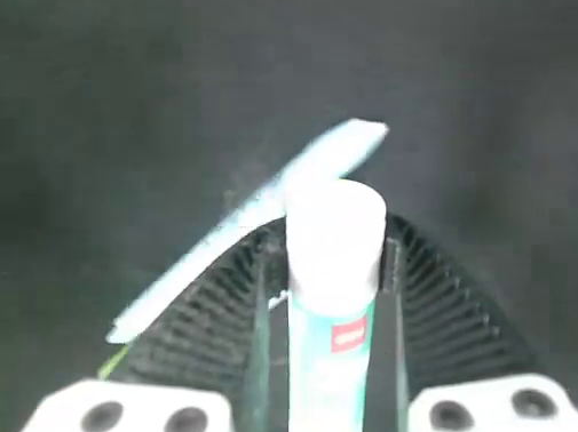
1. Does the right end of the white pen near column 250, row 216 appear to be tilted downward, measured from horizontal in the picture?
No.
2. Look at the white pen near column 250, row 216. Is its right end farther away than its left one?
No.
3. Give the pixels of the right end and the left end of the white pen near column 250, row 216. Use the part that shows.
column 376, row 114 and column 102, row 335
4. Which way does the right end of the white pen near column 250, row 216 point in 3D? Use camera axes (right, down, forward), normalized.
x=0.72, y=-0.56, z=-0.41
